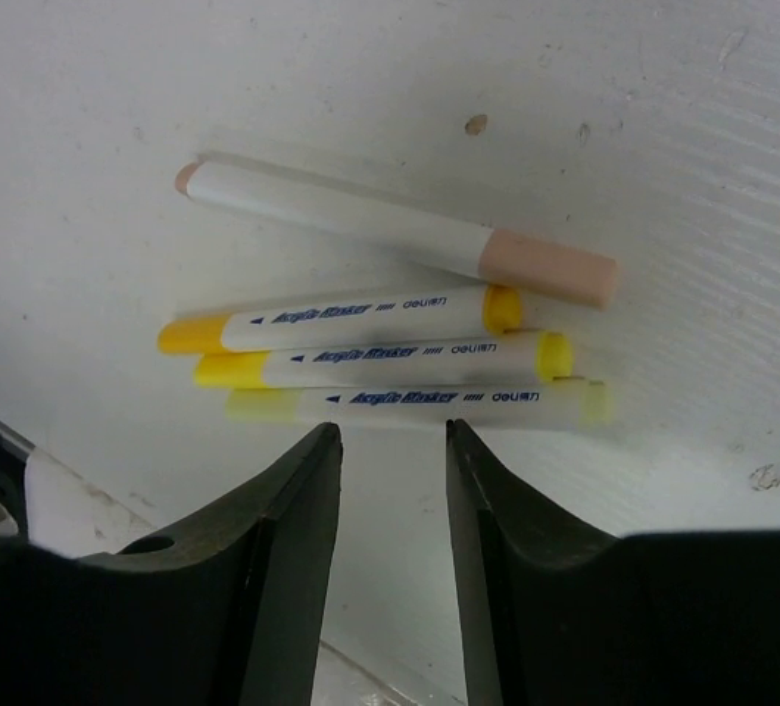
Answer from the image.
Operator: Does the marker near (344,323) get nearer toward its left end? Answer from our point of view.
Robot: No.
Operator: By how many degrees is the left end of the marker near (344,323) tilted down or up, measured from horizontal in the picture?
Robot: 5° down.
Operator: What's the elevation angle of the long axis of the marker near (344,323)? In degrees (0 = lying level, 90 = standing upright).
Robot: 3°.
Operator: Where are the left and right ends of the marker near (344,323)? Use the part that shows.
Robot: (157,340) and (520,308)
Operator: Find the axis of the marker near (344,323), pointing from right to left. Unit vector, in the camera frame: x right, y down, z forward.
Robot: [-0.89, 0.06, 0.45]
